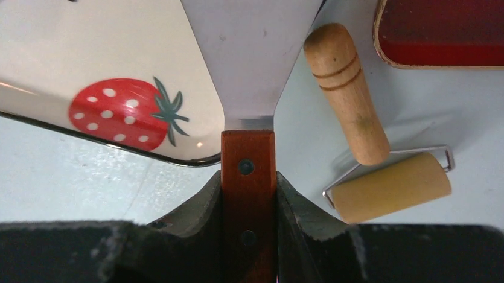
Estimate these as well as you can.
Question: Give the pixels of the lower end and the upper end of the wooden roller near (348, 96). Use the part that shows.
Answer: (378, 163) and (318, 29)

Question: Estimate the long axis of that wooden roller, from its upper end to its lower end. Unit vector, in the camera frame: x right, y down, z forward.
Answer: x=0.54, y=0.64, z=0.55

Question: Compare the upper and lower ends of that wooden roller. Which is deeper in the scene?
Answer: Lower

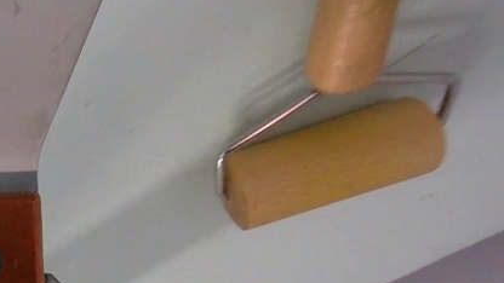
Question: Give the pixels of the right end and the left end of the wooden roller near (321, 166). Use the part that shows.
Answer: (442, 127) and (223, 198)

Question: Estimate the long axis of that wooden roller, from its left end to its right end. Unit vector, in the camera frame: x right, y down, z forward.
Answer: x=0.88, y=-0.29, z=0.38

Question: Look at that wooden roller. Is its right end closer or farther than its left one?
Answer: Farther

